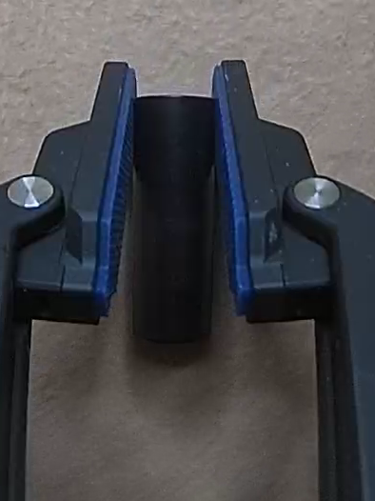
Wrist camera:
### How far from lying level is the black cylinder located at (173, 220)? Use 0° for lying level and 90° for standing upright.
14°.

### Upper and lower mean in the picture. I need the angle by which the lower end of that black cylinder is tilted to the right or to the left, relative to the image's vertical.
Left by 1°.

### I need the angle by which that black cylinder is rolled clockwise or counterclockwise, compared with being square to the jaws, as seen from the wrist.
0°.

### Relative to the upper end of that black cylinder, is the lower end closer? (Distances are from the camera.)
Nope.

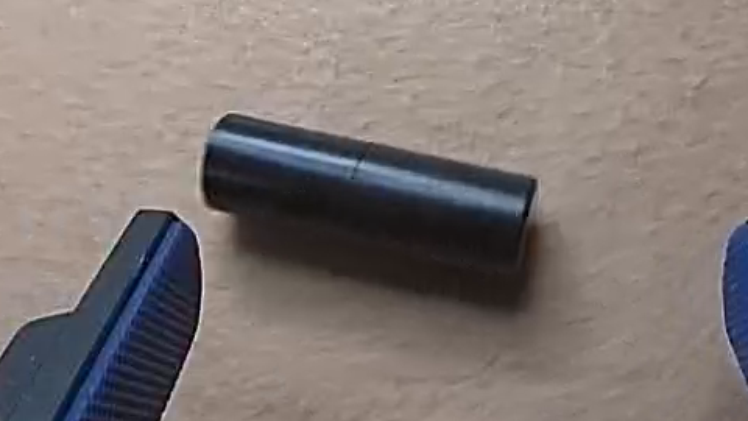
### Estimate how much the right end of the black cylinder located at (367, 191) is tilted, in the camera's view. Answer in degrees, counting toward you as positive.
14

